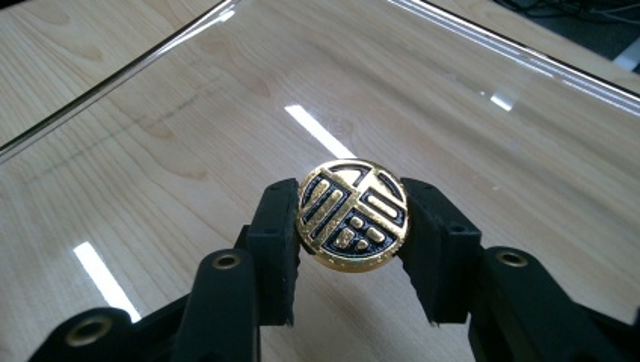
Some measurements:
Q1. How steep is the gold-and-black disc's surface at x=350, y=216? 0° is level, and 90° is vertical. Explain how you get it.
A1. Normal (right, down, forward): x=-0.06, y=-0.48, z=-0.88
Up: x=0.03, y=-0.51, z=-0.86
Result: 6 degrees

